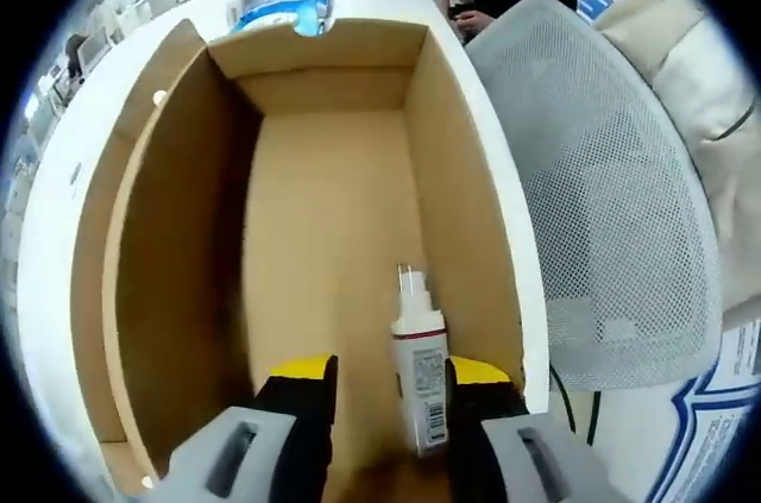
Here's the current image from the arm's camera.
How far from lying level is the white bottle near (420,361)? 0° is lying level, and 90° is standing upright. 2 deg
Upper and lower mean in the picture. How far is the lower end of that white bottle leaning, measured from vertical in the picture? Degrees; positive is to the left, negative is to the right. -5
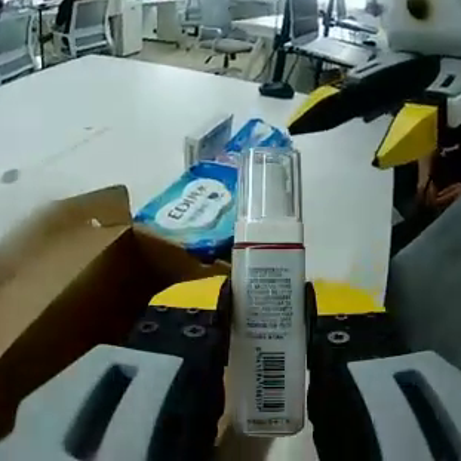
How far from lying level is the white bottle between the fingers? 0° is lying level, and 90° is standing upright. 33 deg
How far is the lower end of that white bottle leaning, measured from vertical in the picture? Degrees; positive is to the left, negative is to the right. 1
